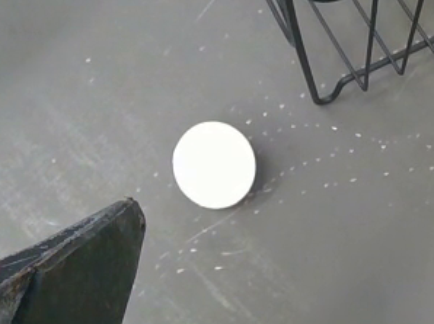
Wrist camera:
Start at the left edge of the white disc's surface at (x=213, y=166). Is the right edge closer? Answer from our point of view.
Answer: Yes.
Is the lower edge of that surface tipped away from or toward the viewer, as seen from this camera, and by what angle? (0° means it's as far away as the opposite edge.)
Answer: Away from the viewer by 5°.
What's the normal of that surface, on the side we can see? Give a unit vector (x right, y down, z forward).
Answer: [-0.35, 0.07, -0.93]
